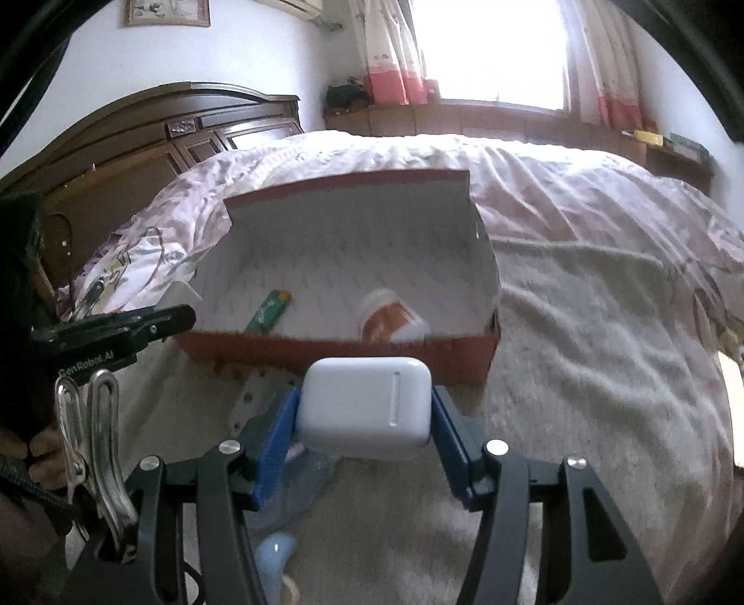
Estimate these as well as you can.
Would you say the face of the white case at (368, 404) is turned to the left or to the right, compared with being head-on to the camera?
left
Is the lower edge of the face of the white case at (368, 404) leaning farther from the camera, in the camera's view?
nope
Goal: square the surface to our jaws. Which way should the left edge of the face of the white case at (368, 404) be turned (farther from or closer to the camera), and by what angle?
turn it closer to the camera by 10 degrees
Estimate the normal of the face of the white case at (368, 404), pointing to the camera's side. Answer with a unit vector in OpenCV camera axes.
[-0.15, -0.60, -0.78]
